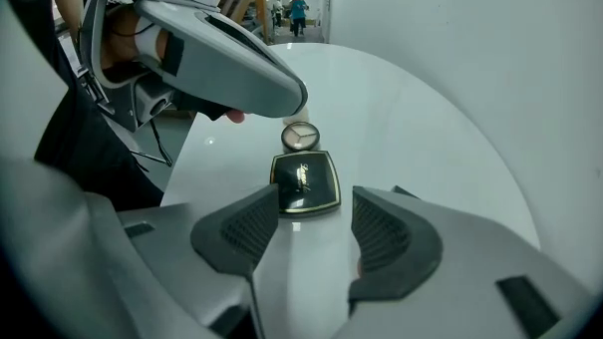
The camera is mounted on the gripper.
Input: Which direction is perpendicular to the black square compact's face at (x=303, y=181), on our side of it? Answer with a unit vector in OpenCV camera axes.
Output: x=-0.07, y=-0.48, z=-0.88
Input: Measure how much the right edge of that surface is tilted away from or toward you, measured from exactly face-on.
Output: 4 degrees toward me
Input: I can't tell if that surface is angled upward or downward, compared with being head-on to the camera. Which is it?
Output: Upward
